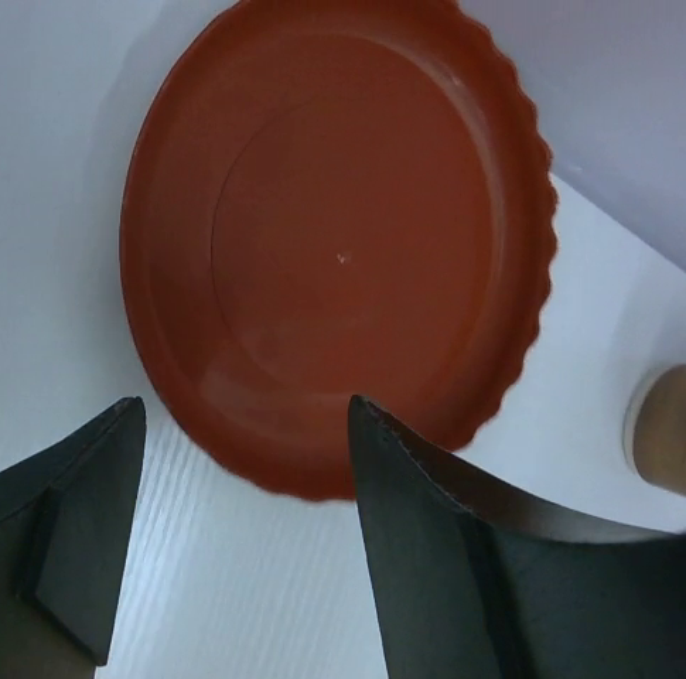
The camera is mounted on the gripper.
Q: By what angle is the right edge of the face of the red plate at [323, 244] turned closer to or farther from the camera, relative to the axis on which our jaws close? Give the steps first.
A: Normal (right, down, forward): (0.59, 0.15, -0.80)
Line between the fingertips: (0.99, 0.00, 0.16)
Result: farther by 27 degrees
